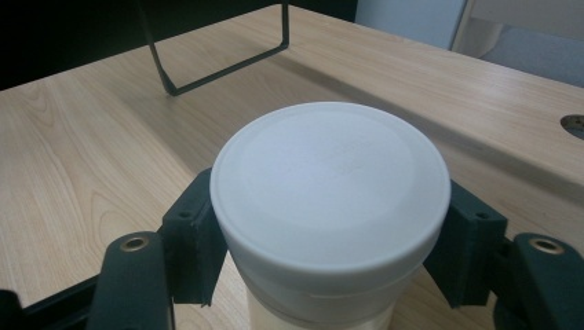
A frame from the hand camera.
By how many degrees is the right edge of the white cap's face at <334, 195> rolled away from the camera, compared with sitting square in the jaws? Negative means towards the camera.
-3
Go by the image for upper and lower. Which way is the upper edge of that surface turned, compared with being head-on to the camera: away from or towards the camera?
away
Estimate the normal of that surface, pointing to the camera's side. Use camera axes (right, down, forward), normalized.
[-0.05, -0.70, -0.72]
